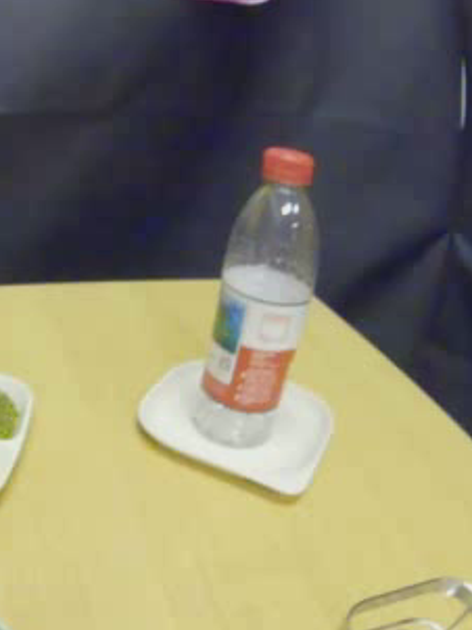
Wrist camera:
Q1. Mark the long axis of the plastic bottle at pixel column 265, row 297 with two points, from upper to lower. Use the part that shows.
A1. column 286, row 147 and column 228, row 445

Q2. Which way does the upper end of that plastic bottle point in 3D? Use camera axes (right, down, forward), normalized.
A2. (0.19, -0.95, -0.25)

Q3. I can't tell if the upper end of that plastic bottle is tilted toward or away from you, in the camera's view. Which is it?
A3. toward

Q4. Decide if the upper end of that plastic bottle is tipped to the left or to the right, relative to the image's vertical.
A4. right

